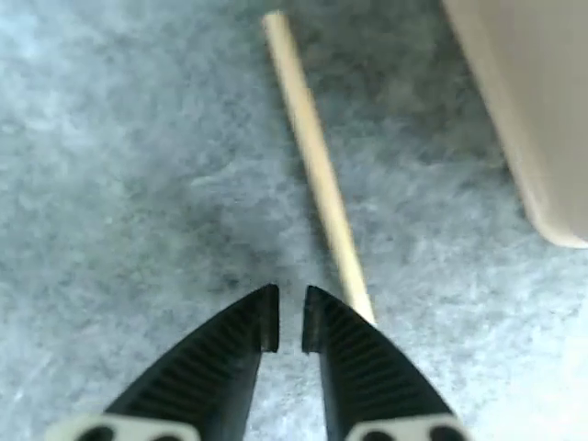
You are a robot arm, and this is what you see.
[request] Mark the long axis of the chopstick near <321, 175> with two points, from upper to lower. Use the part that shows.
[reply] <272, 11> and <366, 327>
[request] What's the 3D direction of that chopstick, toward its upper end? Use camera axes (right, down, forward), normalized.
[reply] (-0.30, -0.90, -0.31)
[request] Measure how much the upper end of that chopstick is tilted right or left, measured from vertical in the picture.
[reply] left by 17 degrees
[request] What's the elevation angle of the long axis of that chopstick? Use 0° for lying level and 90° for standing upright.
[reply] 2 degrees
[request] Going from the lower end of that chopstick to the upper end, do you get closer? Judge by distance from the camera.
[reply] yes
